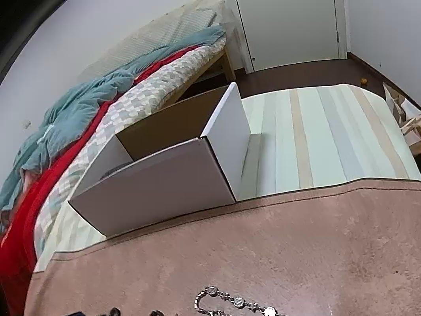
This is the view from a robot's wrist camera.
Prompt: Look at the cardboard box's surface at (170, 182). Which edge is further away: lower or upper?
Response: lower

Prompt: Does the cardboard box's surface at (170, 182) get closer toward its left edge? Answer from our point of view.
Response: no

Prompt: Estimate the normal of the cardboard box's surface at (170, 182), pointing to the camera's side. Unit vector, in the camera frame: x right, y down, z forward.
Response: [-0.19, 0.59, -0.78]

